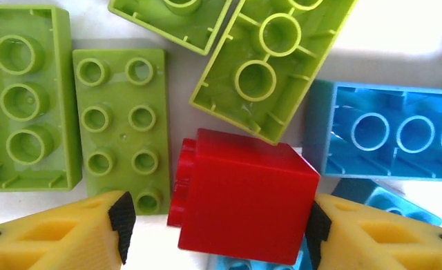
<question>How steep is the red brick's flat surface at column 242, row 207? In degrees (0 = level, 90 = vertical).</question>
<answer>1 degree</answer>
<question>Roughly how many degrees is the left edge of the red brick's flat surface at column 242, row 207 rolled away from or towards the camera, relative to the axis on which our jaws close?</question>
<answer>Towards by 3 degrees</answer>
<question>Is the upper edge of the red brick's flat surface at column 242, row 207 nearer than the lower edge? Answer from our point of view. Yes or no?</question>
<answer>Yes</answer>
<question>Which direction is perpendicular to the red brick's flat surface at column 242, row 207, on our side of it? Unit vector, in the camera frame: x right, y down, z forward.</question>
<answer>x=0.06, y=0.29, z=-0.96</answer>
